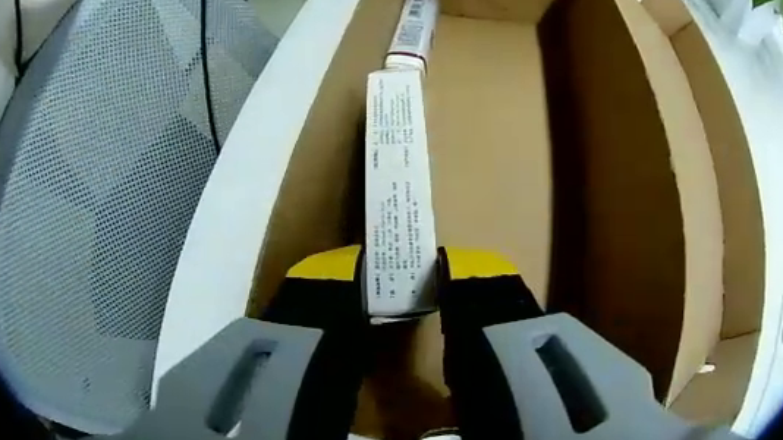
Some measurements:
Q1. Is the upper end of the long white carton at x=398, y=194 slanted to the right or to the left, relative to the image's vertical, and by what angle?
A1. 1° to the left

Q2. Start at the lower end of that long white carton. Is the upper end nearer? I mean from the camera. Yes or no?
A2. No

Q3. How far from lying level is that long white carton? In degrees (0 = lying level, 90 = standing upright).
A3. 0°

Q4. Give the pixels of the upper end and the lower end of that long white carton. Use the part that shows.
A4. x=397, y=70 and x=400, y=316

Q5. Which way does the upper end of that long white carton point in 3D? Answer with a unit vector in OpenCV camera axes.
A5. (0.00, -0.97, 0.26)

